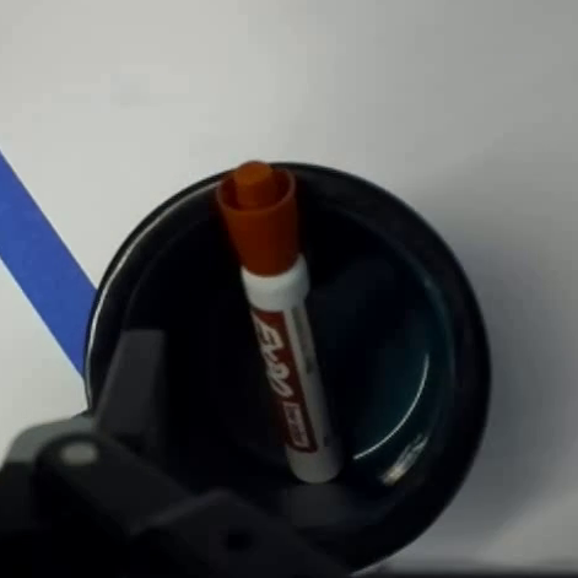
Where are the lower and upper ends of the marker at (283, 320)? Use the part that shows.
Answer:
(314, 483) and (252, 161)
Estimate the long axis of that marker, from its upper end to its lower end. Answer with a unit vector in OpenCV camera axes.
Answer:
(0.13, 0.72, 0.68)
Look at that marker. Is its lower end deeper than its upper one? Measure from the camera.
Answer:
Yes
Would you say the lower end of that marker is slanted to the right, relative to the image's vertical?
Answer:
Yes
